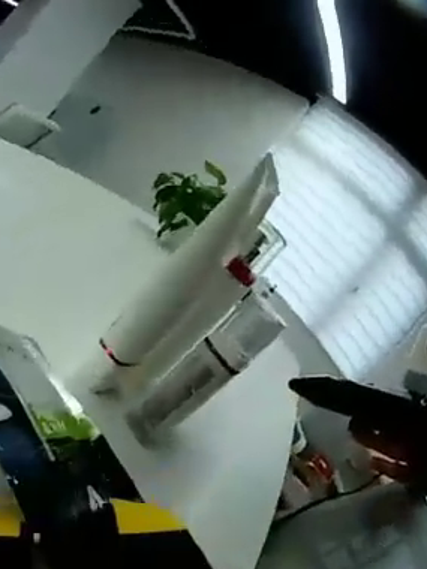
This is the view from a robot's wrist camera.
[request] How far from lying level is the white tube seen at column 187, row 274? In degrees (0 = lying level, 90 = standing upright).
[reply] 89 deg.
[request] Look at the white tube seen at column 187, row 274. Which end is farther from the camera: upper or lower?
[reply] Lower.
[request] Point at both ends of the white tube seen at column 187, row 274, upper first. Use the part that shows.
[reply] column 278, row 163 and column 89, row 385
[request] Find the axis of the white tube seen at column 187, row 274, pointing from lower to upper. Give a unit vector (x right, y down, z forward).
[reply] (0.67, -0.73, -0.13)
